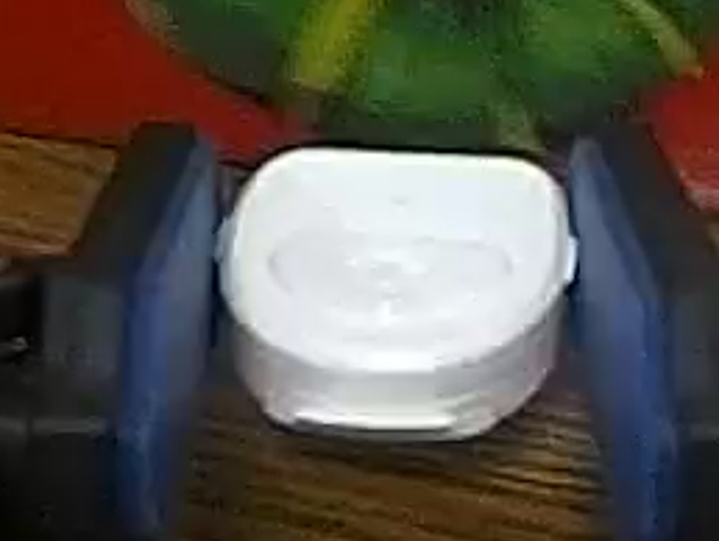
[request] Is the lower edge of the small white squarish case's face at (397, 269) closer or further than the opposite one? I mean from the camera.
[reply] Closer.
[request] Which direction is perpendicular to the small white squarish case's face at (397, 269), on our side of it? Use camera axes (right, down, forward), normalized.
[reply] (-0.03, -0.78, -0.63)
